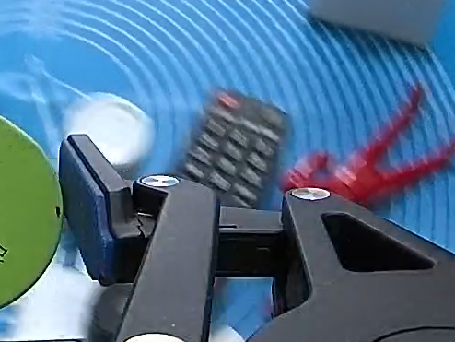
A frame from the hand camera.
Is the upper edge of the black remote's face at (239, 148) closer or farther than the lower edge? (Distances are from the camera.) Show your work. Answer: Normal (right, down, forward): x=0.27, y=-0.62, z=-0.74
Result: farther
